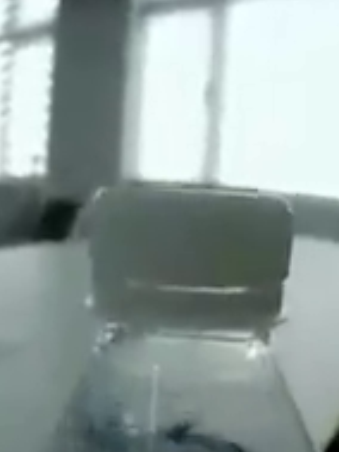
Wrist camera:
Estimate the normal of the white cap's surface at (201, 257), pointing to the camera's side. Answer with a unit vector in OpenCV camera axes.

[-0.17, 0.09, -0.98]

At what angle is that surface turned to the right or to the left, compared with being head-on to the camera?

6 degrees left

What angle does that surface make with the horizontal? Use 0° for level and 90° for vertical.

89 degrees

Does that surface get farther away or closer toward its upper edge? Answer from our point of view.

Closer

